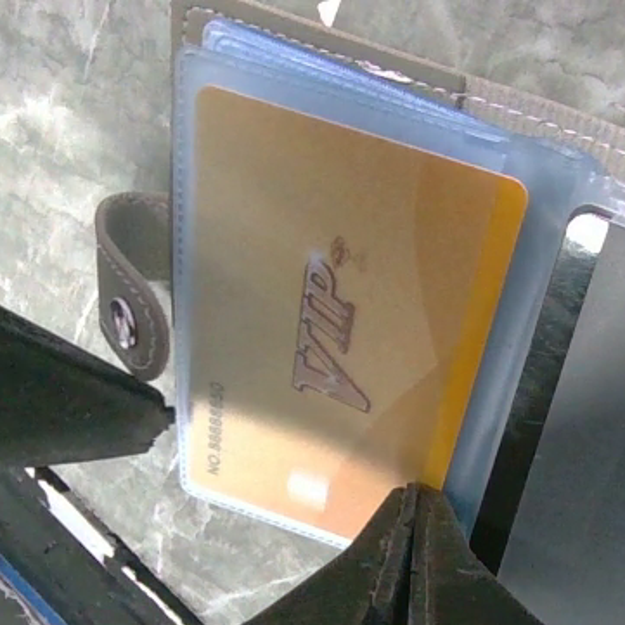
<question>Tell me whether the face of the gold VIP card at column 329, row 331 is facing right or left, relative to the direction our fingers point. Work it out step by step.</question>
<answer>Normal (right, down, forward): (-0.42, 0.41, -0.81)
Fingers: (0.12, -0.67, 0.73)
Result: Left</answer>
